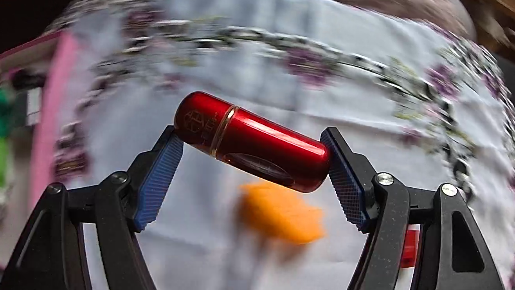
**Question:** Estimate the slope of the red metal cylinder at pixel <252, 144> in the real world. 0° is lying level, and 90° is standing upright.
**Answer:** 11°

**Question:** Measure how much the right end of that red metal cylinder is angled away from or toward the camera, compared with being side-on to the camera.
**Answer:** 6° away

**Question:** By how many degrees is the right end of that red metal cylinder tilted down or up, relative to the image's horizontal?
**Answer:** 25° down

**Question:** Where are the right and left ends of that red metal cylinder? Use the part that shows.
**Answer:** <327, 176> and <178, 107>

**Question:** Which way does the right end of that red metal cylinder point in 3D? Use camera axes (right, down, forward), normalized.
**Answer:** (0.90, 0.42, 0.11)

